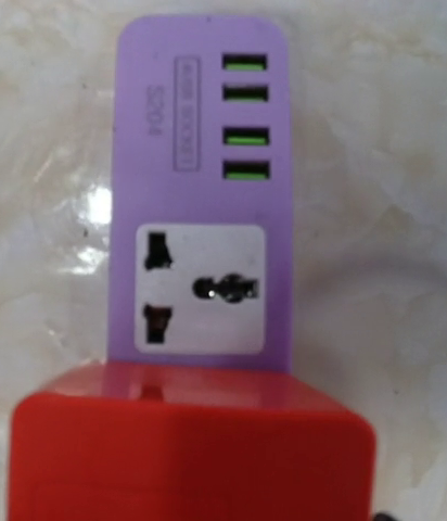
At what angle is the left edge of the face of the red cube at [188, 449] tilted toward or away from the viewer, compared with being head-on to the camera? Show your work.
Normal (right, down, forward): x=0.07, y=-0.07, z=-1.00
Result: 0 deg
